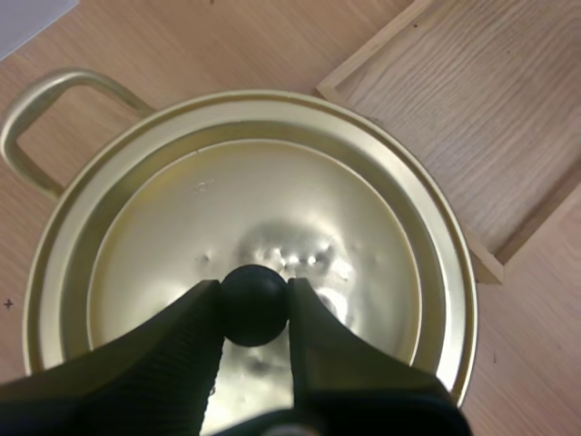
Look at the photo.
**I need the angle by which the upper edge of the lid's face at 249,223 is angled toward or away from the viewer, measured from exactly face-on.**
Away from the viewer by 3 degrees.

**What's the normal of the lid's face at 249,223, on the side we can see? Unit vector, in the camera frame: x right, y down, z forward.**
(0.07, -0.07, -1.00)

